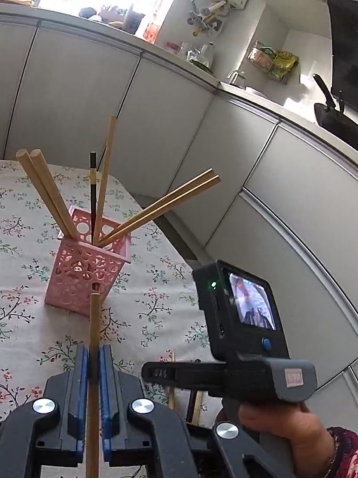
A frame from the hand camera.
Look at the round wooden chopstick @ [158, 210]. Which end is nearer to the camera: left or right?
Right.
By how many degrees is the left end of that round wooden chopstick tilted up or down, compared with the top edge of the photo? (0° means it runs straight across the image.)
Down by 28°.
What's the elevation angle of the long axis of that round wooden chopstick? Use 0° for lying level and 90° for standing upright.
57°.
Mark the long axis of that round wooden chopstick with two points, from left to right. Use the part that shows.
[98, 244] and [219, 178]
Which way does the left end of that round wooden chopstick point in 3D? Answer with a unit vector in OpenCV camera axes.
x=-0.89, y=0.44, z=0.16
